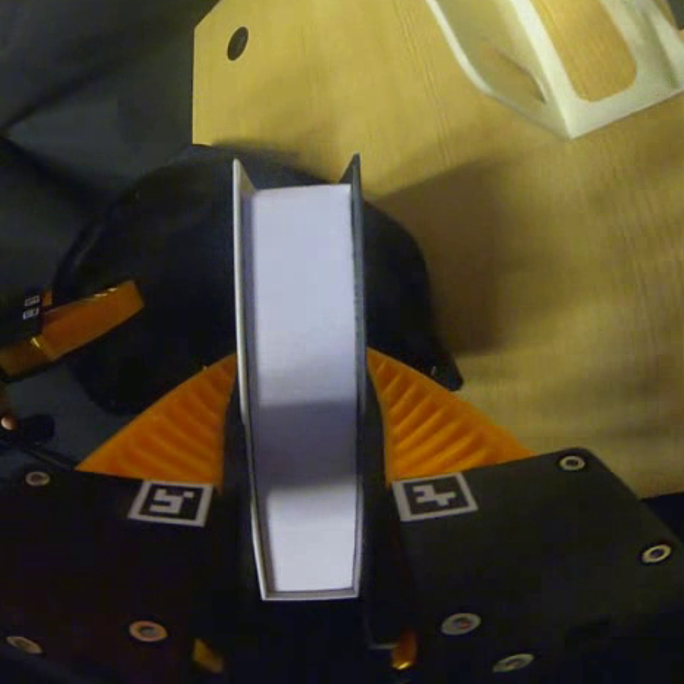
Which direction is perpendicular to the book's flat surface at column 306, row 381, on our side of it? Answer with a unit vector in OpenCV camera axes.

(0.07, 0.03, -1.00)

